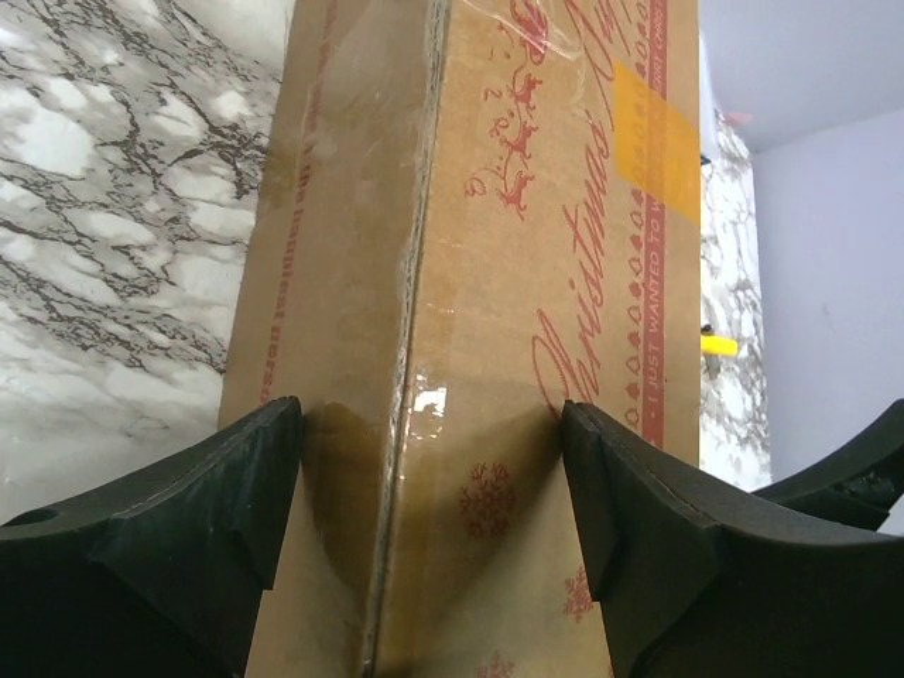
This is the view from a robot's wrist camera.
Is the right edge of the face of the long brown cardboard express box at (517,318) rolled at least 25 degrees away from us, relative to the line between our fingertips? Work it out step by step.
Normal (right, down, forward): x=0.65, y=-0.09, z=-0.75
Line between the fingertips: x=1.00, y=0.00, z=-0.01
Result: yes
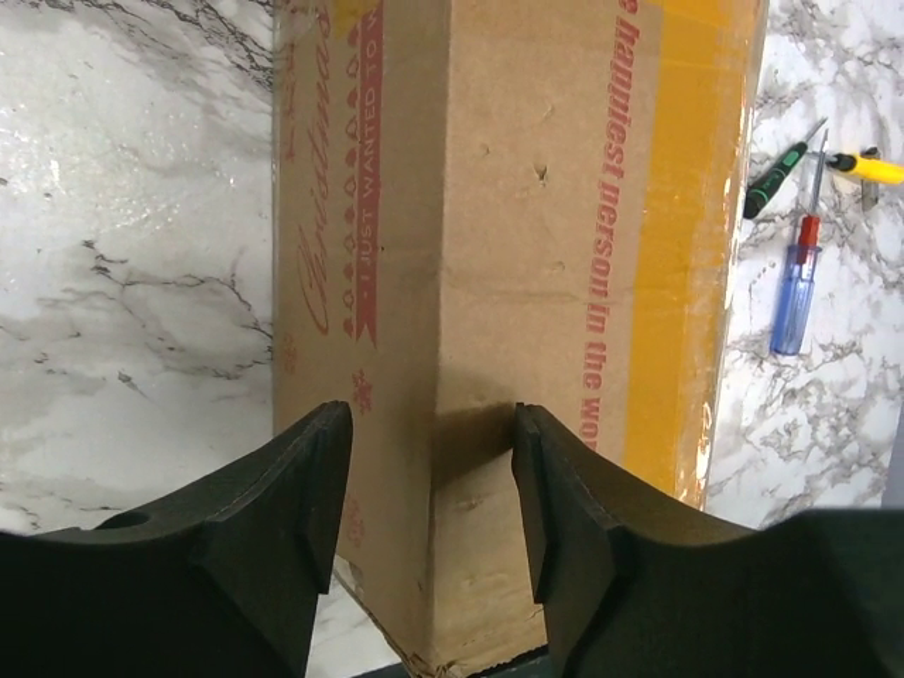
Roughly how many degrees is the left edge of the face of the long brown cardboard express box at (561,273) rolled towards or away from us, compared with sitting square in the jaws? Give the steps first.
Normal (right, down, forward): x=0.52, y=0.15, z=-0.84
Line between the fingertips: x=1.00, y=0.00, z=-0.01
Result: towards us by 32 degrees
